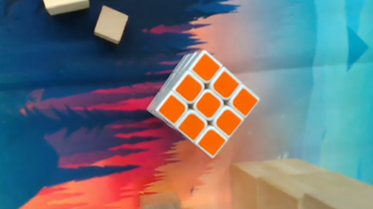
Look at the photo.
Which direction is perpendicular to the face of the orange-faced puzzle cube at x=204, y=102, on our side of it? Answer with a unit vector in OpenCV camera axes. (0.21, 0.06, -0.98)
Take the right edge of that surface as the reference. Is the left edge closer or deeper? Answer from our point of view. closer
